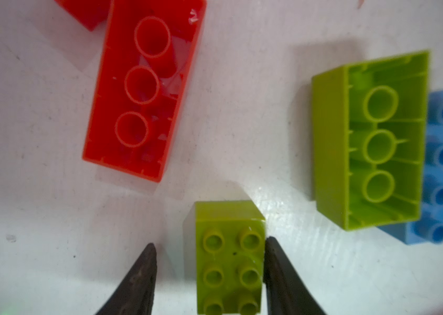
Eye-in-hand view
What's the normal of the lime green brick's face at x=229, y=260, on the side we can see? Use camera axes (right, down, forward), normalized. x=0.15, y=0.14, z=-0.98
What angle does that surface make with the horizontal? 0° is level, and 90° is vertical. 3°
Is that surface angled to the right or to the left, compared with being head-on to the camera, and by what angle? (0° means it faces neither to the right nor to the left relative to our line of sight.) 12° right
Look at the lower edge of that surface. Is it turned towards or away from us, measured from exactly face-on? away
